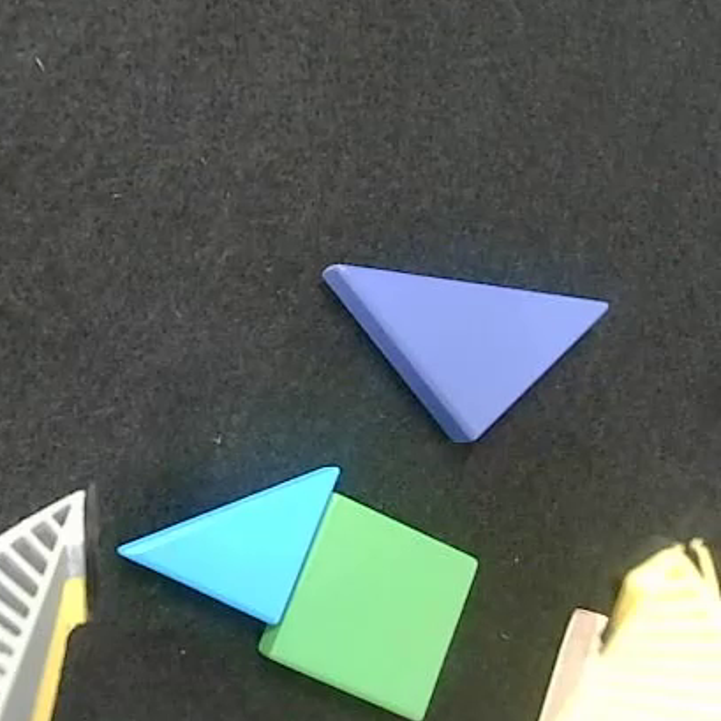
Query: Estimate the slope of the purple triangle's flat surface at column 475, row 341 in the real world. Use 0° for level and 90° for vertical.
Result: 1 deg
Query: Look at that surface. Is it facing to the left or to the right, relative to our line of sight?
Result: Right
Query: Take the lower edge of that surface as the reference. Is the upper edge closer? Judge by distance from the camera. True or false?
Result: False
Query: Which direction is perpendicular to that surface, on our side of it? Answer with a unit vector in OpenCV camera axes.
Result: x=0.43, y=-0.14, z=-0.89
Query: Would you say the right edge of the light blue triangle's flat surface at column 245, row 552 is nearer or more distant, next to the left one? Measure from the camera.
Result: More distant
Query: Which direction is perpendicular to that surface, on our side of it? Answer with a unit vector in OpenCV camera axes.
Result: x=0.44, y=-0.13, z=-0.89
